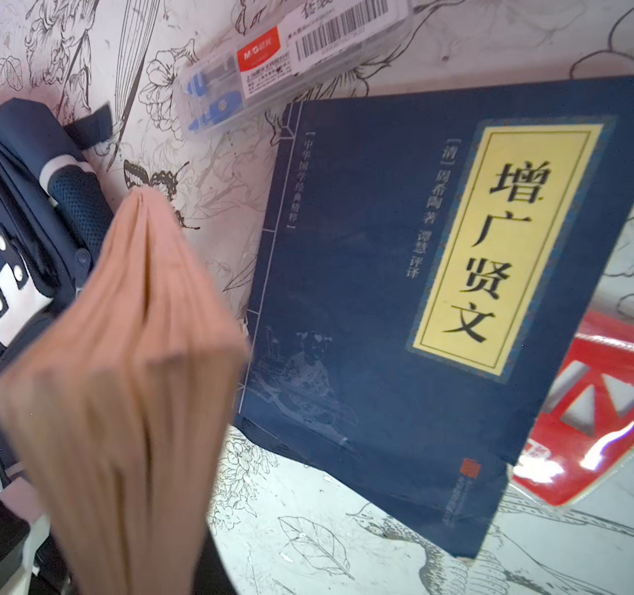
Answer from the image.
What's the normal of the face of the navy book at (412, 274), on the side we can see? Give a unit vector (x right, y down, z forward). (-0.30, 0.13, -0.94)
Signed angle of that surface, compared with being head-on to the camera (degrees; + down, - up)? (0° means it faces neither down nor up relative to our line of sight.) 4
